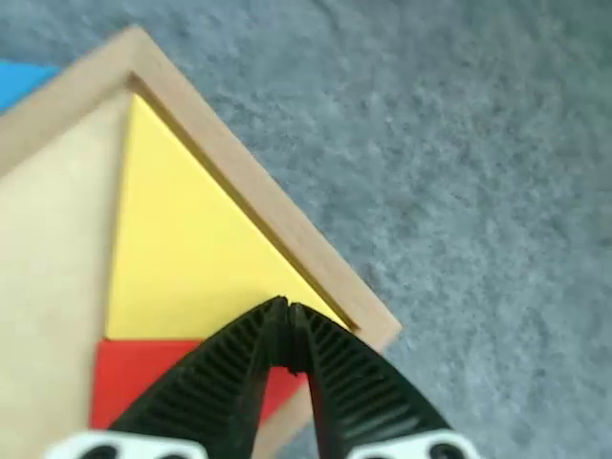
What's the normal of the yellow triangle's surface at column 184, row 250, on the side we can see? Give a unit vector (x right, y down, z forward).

(0.18, -0.02, -0.98)

